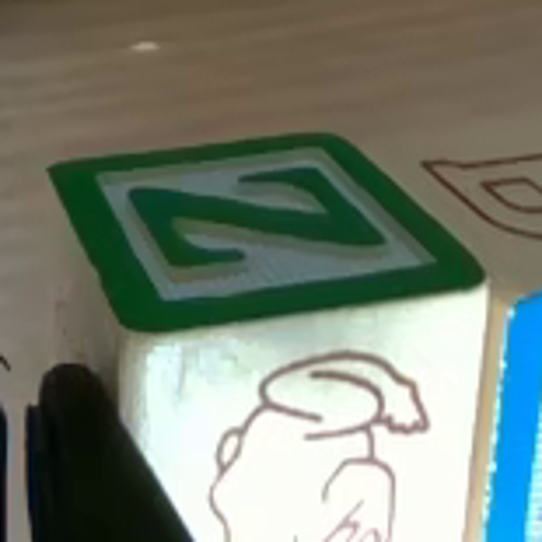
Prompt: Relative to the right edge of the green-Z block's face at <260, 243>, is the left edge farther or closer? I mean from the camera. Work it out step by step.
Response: Normal (right, down, forward): (0.10, -0.85, -0.52)
Result: closer

